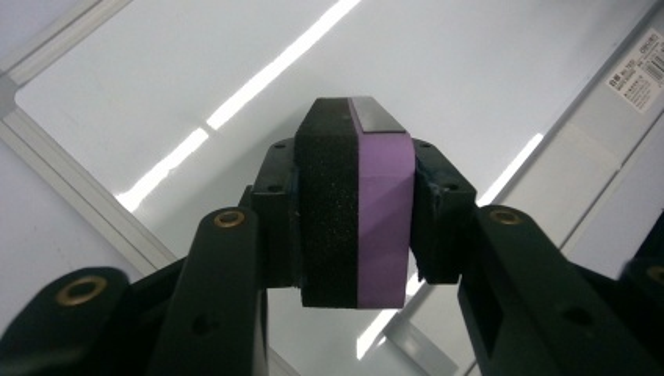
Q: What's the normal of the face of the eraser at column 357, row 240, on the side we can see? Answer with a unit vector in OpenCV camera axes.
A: (0.04, 0.24, -0.97)
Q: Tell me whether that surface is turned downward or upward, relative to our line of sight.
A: downward
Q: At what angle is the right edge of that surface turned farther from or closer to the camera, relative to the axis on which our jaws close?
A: farther from the camera by 2°
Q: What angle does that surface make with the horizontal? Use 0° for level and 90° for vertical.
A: 24°
